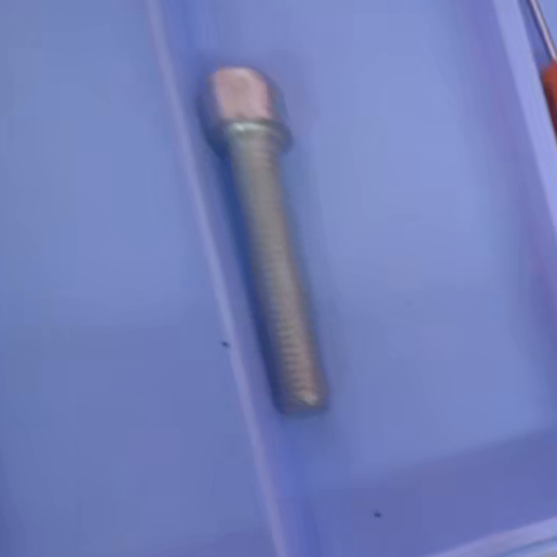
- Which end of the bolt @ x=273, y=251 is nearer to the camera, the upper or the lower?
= lower
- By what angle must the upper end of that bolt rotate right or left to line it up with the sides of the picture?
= turn it 12° right
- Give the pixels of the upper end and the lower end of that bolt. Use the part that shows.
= x=236, y=67 and x=306, y=412
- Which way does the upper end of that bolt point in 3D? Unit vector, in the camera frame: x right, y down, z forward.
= (-0.14, -0.93, 0.34)
